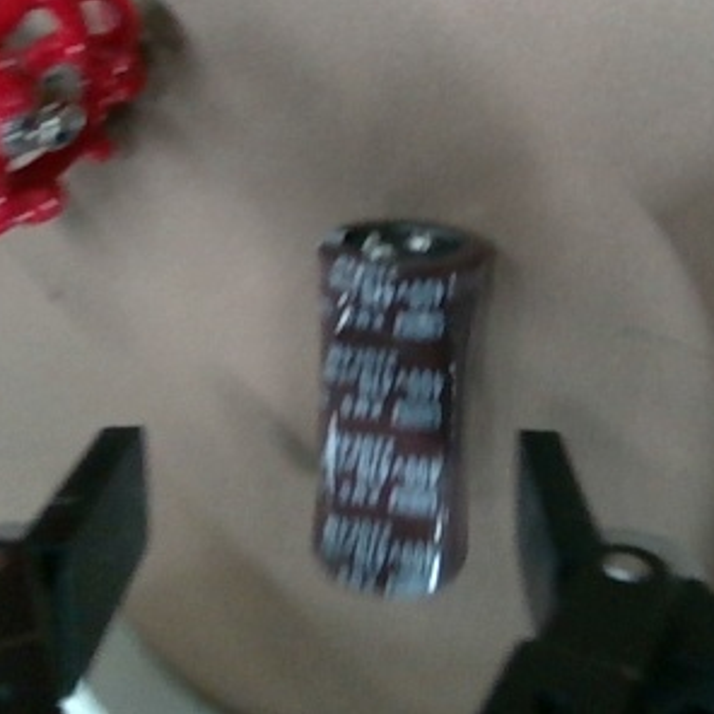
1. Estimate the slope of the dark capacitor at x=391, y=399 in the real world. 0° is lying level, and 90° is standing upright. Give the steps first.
Ends: upper x=397, y=220; lower x=385, y=596
Axis, lower to upper (right, down, forward): (0.02, -0.92, -0.38)
Up: (-0.18, 0.39, -0.90)
Result: 1°
